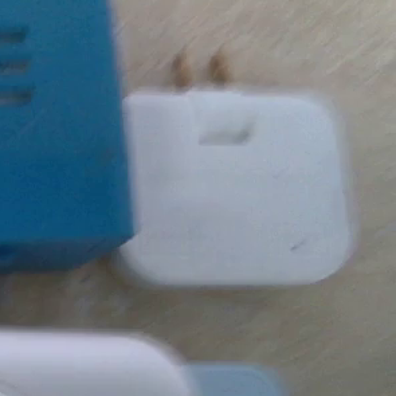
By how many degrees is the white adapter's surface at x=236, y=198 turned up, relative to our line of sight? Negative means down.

16

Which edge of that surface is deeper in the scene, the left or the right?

The right edge

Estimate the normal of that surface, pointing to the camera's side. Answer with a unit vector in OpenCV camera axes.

x=0.41, y=-0.24, z=-0.88

